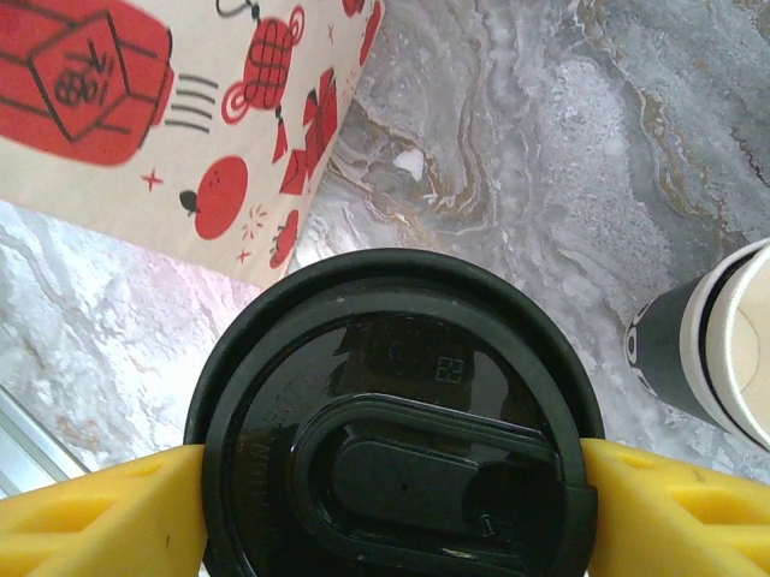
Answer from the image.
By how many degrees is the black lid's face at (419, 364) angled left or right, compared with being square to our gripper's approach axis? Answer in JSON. {"direction": "left", "degrees": 4}
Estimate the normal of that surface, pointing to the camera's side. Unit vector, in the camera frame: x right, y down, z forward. (-0.07, -0.11, -0.99)
